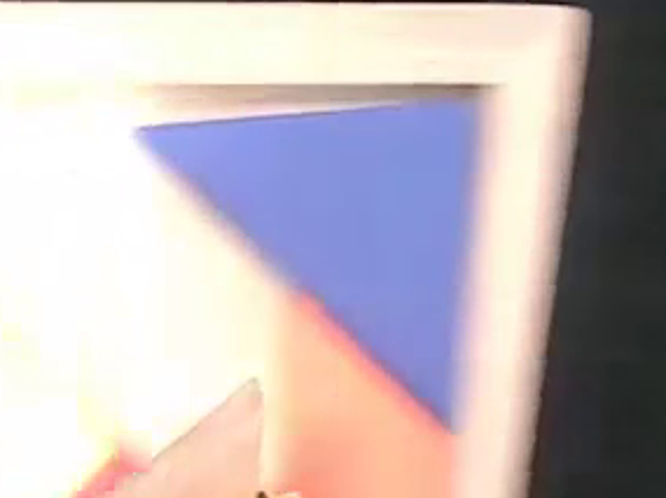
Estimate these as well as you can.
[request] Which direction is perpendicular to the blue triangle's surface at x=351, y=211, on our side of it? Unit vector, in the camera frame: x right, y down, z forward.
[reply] (0.27, 0.11, -0.96)
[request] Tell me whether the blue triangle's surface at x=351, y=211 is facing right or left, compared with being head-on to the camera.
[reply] right
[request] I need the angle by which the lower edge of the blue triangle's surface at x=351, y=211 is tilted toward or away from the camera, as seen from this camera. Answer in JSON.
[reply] {"direction": "away", "degrees": 5}
